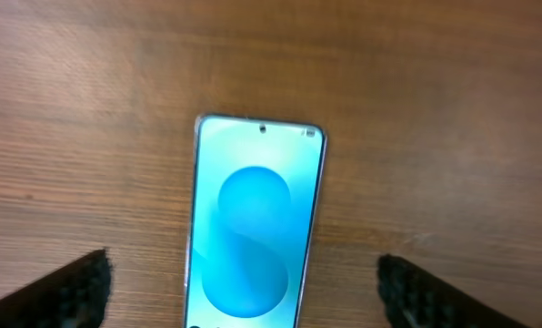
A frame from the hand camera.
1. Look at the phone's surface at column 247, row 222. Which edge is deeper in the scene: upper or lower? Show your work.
Normal (right, down, forward): x=0.10, y=0.18, z=-0.98
Result: The lower edge.
